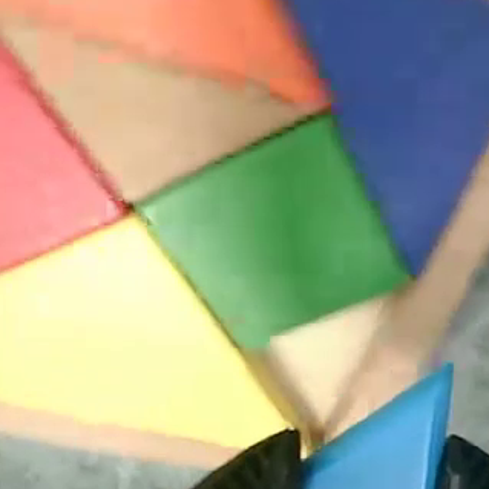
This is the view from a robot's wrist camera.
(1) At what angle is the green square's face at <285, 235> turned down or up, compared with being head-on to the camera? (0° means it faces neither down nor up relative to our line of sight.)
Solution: 30 deg down
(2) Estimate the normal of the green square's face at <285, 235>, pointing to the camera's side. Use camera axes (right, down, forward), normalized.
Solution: [-0.07, 0.51, -0.85]
